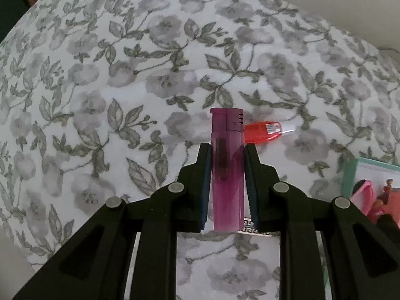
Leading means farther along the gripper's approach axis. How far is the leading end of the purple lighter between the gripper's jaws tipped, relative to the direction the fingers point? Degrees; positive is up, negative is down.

70

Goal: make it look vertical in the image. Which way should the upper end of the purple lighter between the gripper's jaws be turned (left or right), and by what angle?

0°

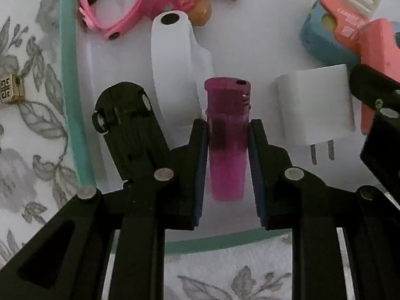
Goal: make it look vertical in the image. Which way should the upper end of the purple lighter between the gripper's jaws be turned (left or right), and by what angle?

turn it left by 1°

